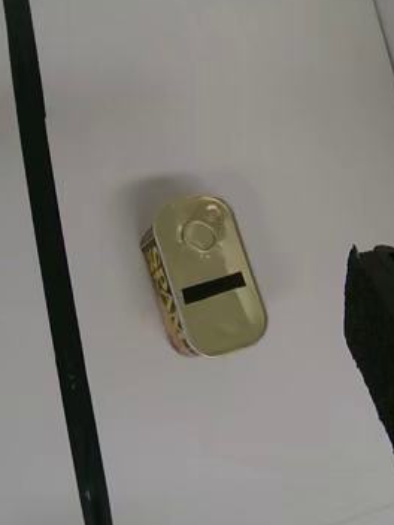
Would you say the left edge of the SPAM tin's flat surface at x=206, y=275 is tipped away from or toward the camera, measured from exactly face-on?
toward
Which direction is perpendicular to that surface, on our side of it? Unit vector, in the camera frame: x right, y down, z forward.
x=0.28, y=-0.18, z=-0.94
